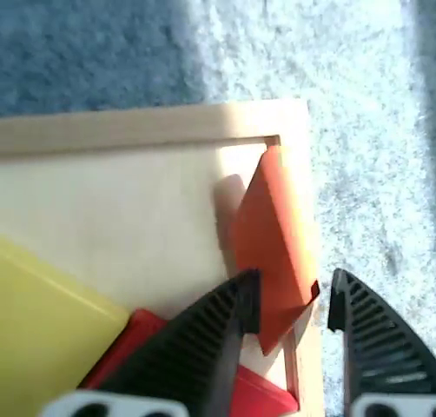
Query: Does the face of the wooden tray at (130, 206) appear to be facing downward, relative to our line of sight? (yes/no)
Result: yes
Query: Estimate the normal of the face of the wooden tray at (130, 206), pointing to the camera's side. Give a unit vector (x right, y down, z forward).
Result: [0.12, 0.21, -0.97]
